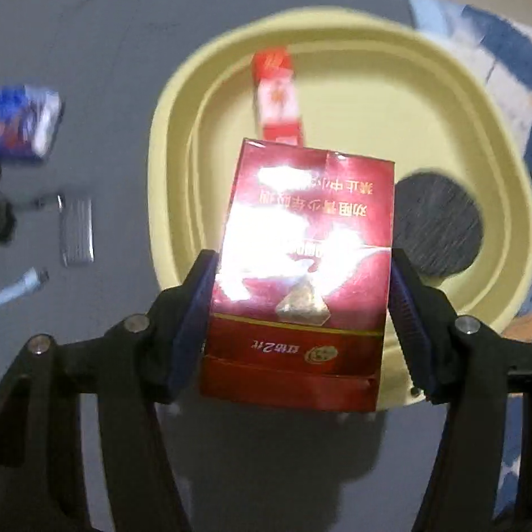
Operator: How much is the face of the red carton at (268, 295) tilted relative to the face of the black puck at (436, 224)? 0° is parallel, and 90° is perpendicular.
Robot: 2°.
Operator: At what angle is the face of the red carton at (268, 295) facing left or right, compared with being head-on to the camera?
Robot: Left by 1°.
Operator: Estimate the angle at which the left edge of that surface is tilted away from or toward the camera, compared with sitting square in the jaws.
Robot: Toward by 3°.
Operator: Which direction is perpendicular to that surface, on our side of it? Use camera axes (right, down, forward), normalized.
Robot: [-0.02, -0.13, -0.99]
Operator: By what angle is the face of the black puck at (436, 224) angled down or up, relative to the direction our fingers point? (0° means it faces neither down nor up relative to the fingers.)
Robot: Up by 39°.
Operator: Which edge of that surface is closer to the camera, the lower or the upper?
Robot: Lower.
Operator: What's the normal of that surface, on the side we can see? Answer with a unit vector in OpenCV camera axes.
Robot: [0.02, -0.14, -0.99]
